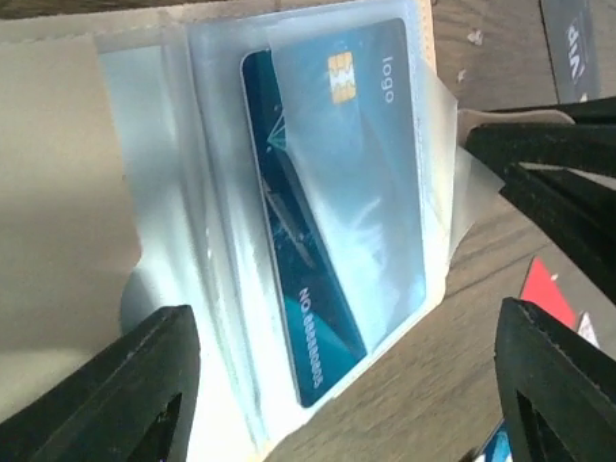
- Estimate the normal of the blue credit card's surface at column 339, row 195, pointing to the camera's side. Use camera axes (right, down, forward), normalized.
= x=0.70, y=0.23, z=-0.68
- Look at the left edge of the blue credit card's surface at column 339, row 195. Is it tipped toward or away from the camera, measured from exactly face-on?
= Toward
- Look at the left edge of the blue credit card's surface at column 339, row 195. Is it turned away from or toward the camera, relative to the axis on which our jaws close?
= Toward
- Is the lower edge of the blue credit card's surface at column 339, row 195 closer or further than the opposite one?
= Further
